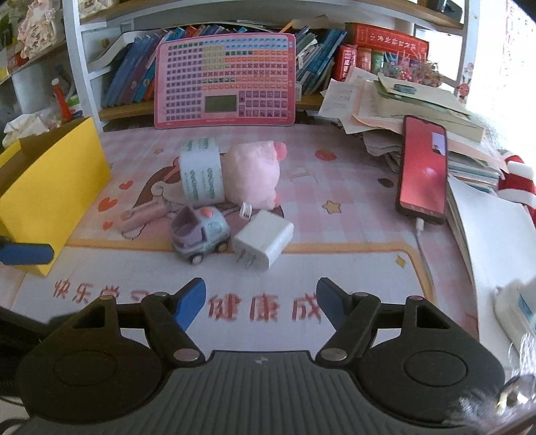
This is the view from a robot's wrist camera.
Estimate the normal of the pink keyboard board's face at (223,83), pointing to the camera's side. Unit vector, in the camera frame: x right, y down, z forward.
(-0.02, 0.32, -0.95)
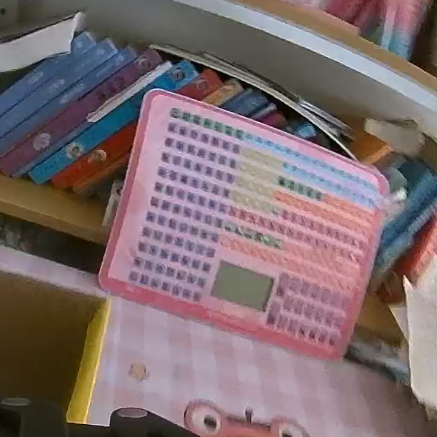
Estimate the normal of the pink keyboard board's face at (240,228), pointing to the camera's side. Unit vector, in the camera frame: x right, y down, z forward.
(0.26, 0.02, -0.96)
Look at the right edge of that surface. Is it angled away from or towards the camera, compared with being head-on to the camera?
Away
